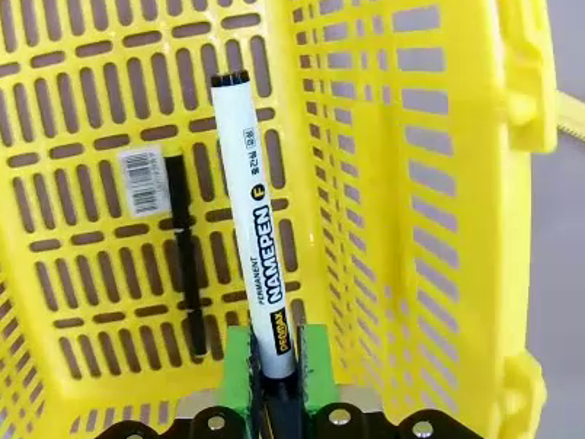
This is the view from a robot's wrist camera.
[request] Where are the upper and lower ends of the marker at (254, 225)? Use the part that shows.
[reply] (229, 72) and (280, 379)
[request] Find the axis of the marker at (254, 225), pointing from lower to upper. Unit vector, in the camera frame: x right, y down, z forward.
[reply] [-0.13, -0.93, -0.34]
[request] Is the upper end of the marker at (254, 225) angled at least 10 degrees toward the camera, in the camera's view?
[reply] yes
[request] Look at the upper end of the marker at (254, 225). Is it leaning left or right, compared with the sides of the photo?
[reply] left
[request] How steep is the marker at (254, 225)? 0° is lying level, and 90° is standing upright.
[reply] 1 degree
